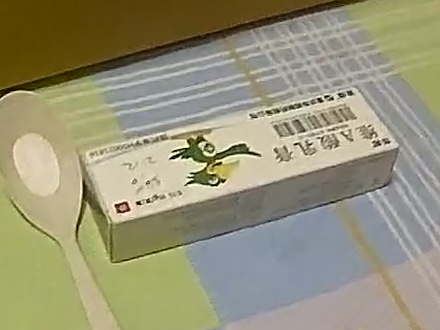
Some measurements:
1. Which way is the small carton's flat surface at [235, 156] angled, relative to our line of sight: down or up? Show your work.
Normal (right, down, forward): [0.11, -0.65, -0.75]
Result: up
